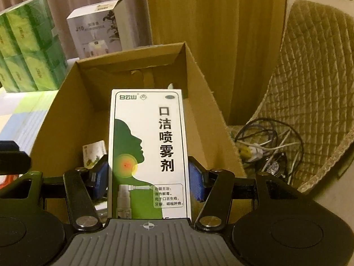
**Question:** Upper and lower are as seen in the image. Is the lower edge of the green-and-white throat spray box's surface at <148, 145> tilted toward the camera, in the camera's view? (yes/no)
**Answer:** yes

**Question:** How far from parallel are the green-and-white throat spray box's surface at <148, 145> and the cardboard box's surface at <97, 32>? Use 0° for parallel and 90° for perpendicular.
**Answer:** 68 degrees

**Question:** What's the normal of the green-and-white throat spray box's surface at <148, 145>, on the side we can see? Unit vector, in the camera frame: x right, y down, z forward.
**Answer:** (0.16, -0.36, -0.92)

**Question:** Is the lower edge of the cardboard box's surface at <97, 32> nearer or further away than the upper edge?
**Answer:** further away

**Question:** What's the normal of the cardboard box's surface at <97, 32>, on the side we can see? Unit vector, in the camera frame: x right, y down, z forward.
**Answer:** (0.00, 0.73, -0.69)

